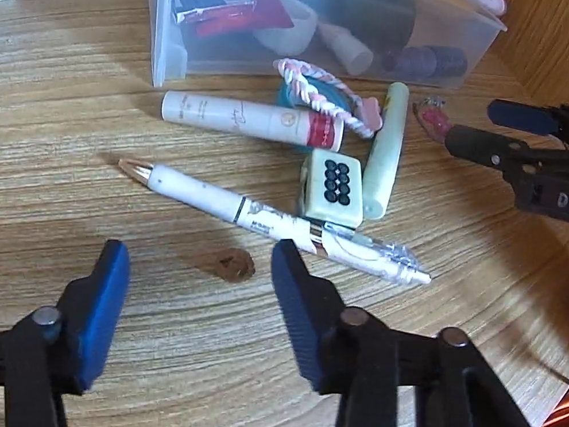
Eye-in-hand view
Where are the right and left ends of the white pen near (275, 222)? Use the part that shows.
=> (431, 276) and (118, 162)
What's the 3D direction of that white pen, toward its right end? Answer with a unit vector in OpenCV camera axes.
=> (0.93, 0.34, 0.14)
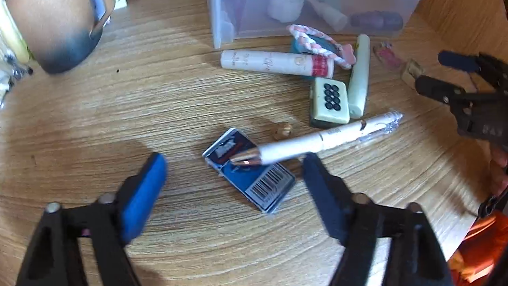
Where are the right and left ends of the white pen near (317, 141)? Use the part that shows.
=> (402, 114) and (230, 162)
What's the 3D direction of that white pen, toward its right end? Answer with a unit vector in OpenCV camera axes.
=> (0.95, -0.19, 0.24)
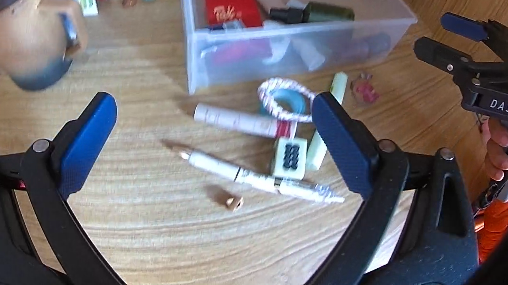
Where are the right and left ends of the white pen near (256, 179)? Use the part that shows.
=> (344, 198) and (171, 148)
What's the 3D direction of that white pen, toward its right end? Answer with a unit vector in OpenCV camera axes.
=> (0.94, 0.32, 0.08)
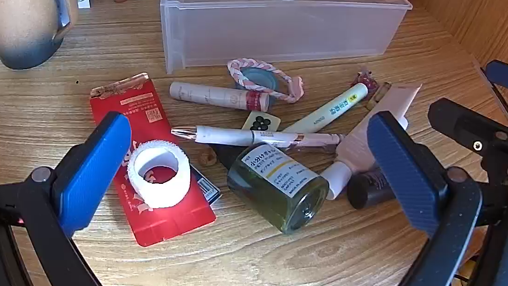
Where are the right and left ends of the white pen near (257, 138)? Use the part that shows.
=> (343, 139) and (171, 131)
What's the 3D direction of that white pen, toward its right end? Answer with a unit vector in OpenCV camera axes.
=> (0.91, 0.04, 0.42)
